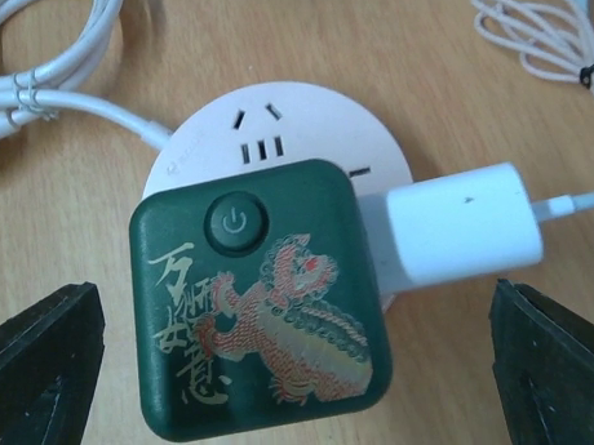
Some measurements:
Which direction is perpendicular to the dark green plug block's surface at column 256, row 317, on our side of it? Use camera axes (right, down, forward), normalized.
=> (-0.12, -0.17, -0.98)
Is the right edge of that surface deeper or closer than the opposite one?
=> Closer
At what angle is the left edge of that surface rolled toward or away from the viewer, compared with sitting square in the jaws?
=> 7 deg away
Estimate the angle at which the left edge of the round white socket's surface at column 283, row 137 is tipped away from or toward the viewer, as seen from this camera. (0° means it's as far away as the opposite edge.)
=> 11 deg away
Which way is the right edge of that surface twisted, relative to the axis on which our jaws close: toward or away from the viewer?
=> Toward
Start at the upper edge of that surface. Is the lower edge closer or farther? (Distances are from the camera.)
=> Closer
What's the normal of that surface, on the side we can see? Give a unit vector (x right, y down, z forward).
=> (-0.16, -0.19, -0.97)
